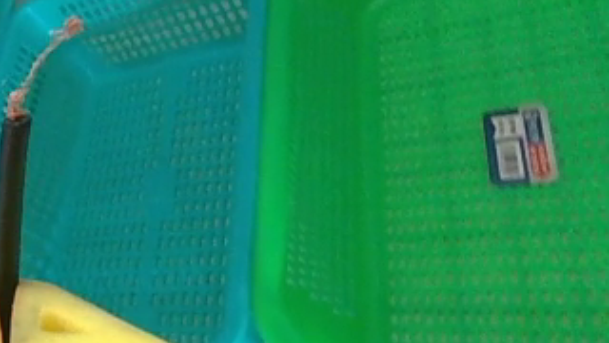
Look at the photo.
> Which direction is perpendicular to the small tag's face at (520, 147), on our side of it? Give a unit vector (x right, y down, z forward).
(-0.36, -0.46, -0.81)
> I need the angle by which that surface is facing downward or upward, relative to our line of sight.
30 degrees up
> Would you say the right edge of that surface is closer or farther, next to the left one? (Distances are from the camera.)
closer
